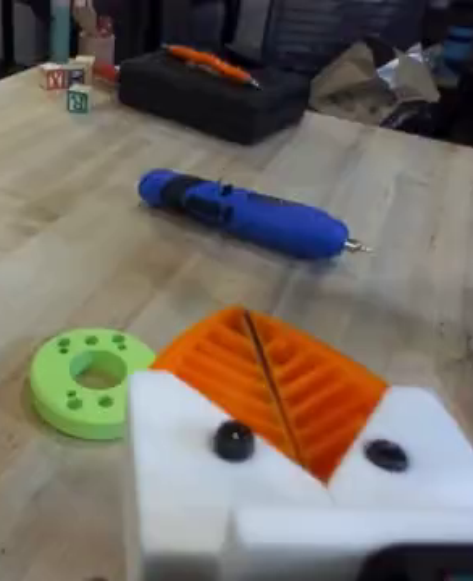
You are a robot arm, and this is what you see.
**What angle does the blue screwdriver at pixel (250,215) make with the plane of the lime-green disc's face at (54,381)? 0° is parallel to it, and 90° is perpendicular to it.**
1°

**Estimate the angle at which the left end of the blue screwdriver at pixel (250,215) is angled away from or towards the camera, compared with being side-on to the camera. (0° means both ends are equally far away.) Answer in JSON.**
{"direction": "away", "degrees": 14}

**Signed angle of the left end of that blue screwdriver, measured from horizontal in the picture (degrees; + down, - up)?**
-18

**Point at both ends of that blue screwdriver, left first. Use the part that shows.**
(141,179) and (367,253)

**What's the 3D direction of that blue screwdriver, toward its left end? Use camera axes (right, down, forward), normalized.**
x=-0.91, y=-0.36, z=0.21

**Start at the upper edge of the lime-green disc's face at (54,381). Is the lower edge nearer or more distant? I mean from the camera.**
nearer

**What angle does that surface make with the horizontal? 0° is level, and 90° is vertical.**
0°

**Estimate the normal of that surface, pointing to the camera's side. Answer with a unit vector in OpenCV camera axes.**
x=0.20, y=-0.80, z=-0.56

